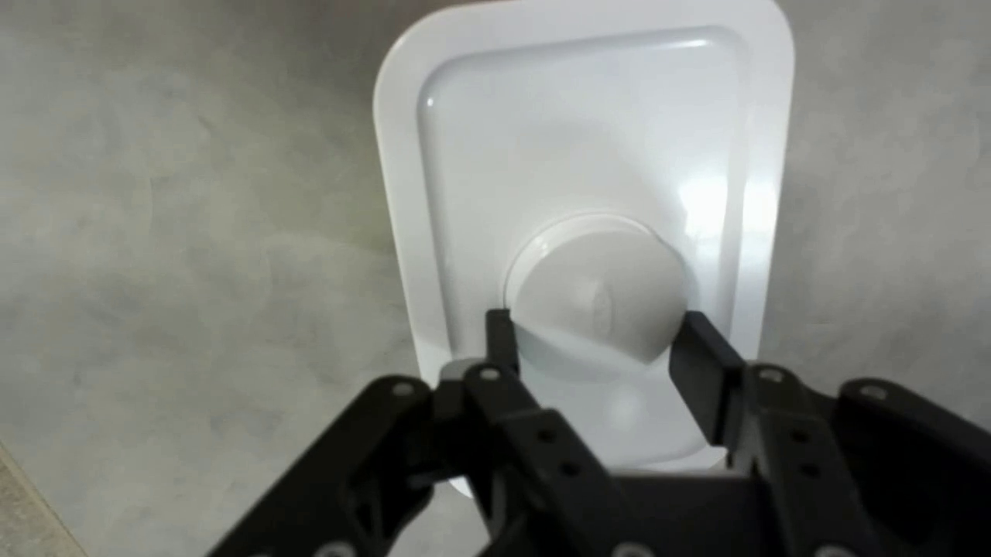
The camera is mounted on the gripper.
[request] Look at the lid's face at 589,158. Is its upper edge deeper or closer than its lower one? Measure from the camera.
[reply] closer
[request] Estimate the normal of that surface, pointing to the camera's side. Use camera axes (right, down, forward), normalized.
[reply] x=0.06, y=0.41, z=-0.91
